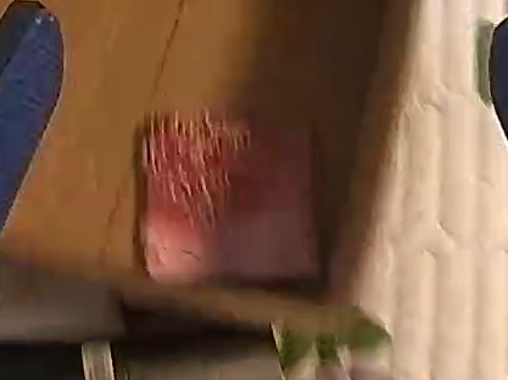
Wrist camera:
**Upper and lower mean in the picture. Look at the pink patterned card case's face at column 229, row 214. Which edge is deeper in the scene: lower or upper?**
The upper edge.

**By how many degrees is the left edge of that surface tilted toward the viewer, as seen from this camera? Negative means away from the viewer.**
1

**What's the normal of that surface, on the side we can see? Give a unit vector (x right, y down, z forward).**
x=0.05, y=-0.24, z=-0.97

